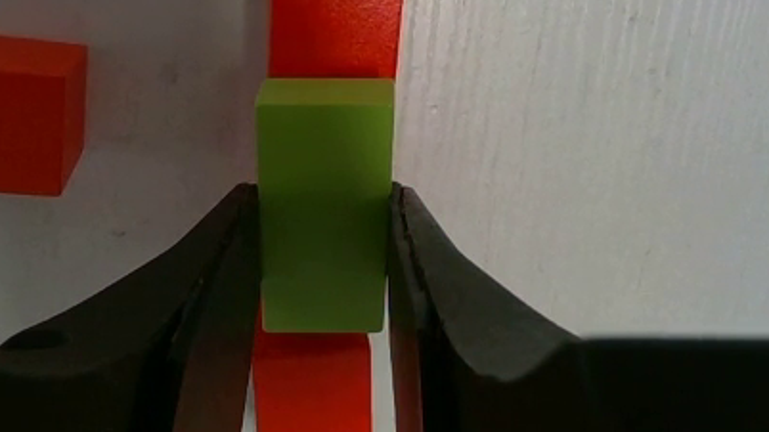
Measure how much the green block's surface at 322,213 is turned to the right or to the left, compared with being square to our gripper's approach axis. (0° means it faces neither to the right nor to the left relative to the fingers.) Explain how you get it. Normal (right, down, forward): (0.08, 0.47, -0.88)
Fingers: (-0.01, -0.85, 0.53)
Result: To the right by 3 degrees.
